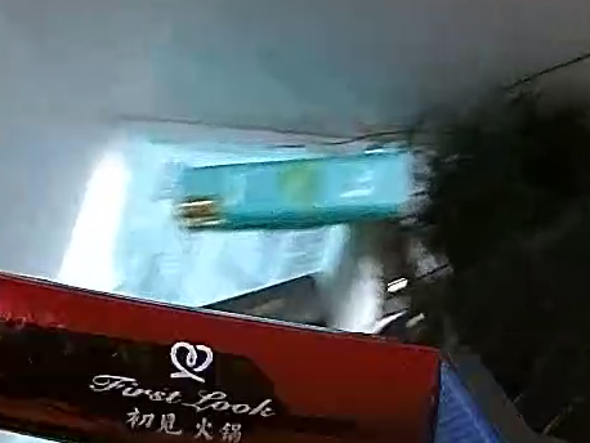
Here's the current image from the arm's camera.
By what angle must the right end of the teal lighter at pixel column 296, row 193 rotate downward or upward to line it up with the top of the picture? Turn it 5 deg down
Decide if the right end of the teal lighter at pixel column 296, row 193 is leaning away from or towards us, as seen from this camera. Towards
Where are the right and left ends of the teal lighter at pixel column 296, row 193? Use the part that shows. column 417, row 183 and column 175, row 202
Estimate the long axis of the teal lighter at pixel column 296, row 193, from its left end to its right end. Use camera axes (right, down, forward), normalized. x=0.96, y=-0.06, z=-0.29
